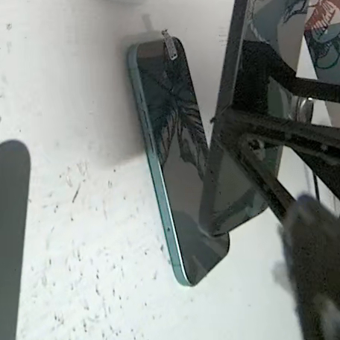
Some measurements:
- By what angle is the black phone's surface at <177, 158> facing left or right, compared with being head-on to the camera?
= 58 degrees right
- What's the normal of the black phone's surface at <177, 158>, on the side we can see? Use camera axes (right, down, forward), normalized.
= (0.84, -0.06, -0.55)
